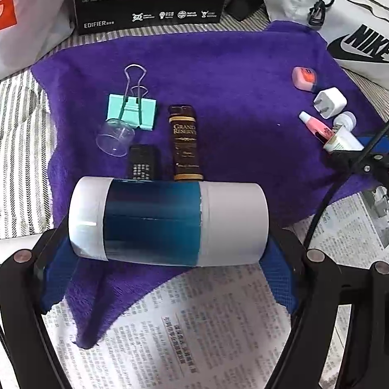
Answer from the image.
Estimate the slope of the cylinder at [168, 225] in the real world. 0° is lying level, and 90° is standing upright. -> 1 degree
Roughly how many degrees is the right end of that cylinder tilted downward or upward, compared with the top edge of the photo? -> 3 degrees down
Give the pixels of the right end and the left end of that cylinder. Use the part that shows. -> [268, 226] and [68, 215]
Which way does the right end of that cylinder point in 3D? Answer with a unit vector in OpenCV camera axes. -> [0.99, 0.05, 0.14]
